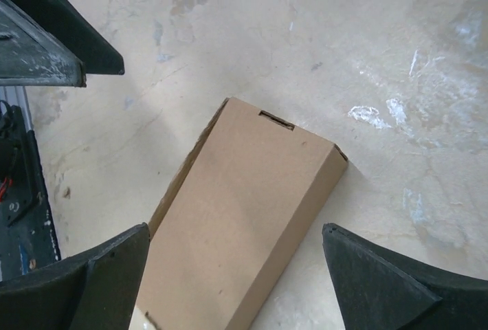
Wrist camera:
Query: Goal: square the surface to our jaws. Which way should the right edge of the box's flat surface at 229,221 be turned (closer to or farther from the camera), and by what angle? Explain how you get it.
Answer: Normal (right, down, forward): x=-0.45, y=-0.22, z=-0.87
Line between the fingertips: x=1.00, y=0.00, z=0.02
Result: turn it 27 degrees farther from the camera
